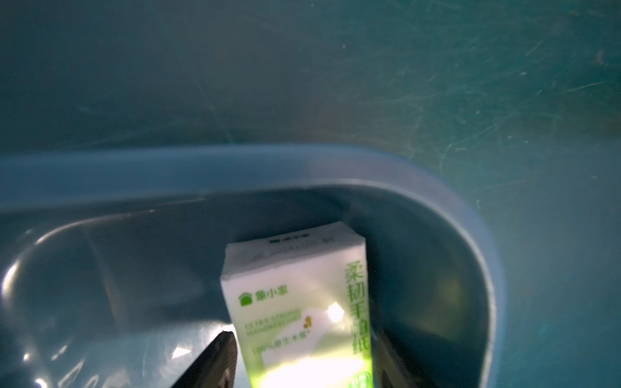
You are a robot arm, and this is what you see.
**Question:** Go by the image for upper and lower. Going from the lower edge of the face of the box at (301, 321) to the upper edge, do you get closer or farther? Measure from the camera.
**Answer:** Closer

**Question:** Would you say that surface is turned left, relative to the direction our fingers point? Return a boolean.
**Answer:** False

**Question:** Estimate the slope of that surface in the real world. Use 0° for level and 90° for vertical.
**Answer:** 3 deg

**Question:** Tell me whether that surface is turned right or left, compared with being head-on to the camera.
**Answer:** Right

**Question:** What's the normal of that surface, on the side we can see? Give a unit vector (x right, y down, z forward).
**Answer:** x=0.25, y=0.14, z=-0.96

